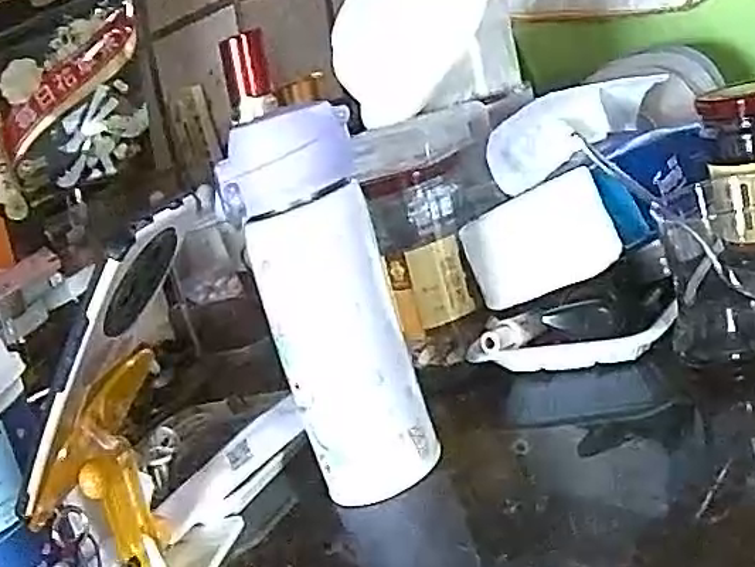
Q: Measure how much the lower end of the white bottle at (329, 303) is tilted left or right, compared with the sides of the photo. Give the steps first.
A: Ends: lower (394, 495); upper (281, 108)
Result: Right by 16°.
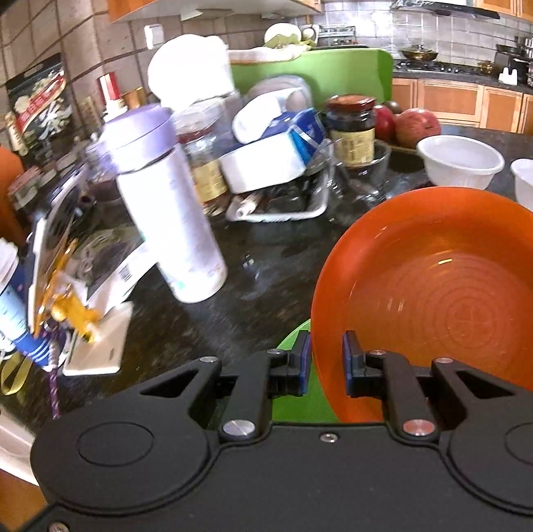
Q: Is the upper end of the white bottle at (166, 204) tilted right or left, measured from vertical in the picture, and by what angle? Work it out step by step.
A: Ends: upper (135, 108); lower (208, 297)
Result: Left by 21°.
